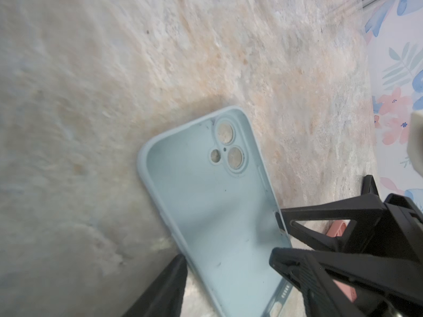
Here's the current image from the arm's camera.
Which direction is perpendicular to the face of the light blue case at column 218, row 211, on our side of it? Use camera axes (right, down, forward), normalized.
(0.55, -0.05, -0.83)
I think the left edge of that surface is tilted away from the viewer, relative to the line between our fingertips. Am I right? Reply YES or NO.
NO
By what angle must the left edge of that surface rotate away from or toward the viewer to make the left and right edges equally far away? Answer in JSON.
{"turn": "away", "degrees": 37}
